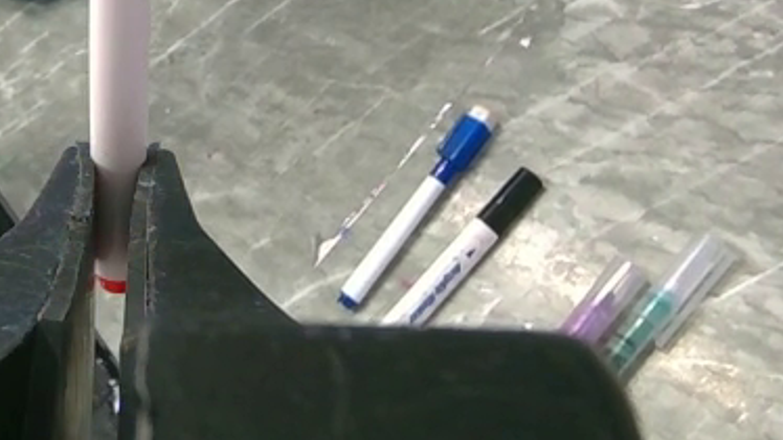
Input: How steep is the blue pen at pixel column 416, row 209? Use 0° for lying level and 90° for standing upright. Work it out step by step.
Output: Ends: lower column 343, row 305; upper column 489, row 111
Axis, upper to lower (right, down, forward): [-0.60, 0.80, -0.05]
Up: [-0.35, -0.38, -0.86]
Result: 3 deg
